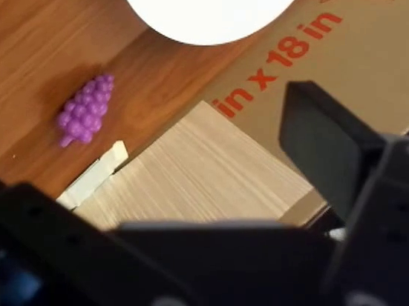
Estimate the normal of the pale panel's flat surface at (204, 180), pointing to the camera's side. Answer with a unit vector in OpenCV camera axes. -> [-0.42, -0.54, -0.72]
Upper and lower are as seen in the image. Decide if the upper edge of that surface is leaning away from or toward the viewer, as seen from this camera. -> away from the viewer
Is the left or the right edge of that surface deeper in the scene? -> the left edge
